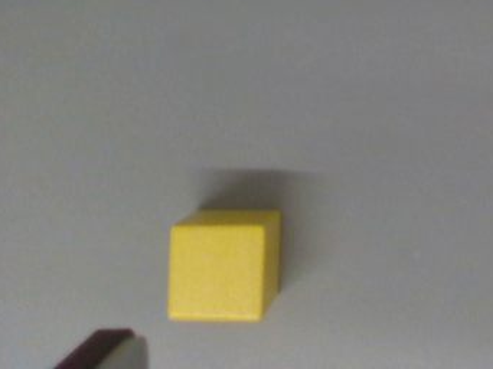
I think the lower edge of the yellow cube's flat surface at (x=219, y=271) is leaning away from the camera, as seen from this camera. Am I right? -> yep
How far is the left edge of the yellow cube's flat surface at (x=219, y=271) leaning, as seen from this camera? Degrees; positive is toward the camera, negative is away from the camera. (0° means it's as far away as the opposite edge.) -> -8
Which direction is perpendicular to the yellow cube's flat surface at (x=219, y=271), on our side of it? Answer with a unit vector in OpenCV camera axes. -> x=-0.11, y=0.08, z=-0.99
